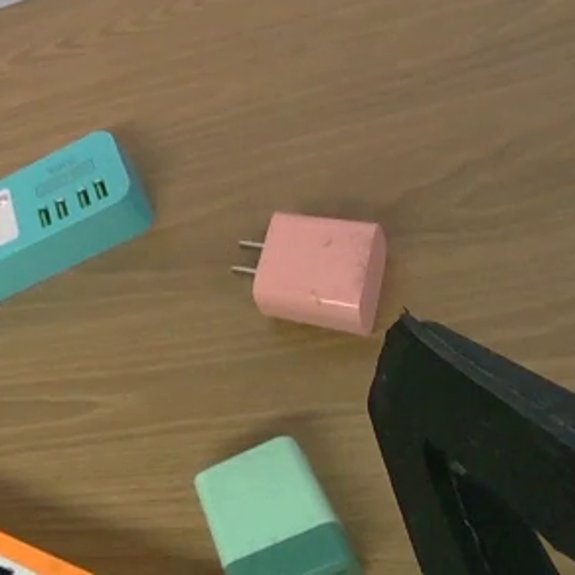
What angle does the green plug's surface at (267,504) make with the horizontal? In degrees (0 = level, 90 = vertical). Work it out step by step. Normal (right, down, forward): [-0.25, -0.50, -0.83]
Up: [-0.22, -0.43, -0.88]
Result: 5 degrees
